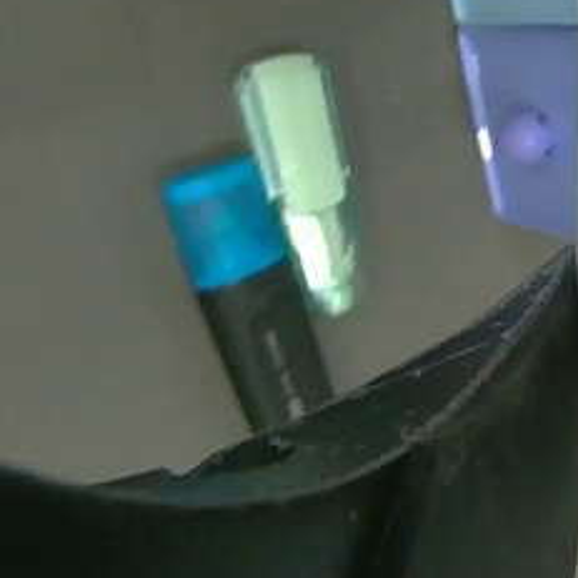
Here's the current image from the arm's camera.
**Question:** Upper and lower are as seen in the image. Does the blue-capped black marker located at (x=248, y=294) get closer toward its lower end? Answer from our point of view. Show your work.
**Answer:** Ends: lower (x=293, y=420); upper (x=203, y=166)
Axis, upper to lower (right, down, forward): [0.30, 0.90, 0.31]
Result: No

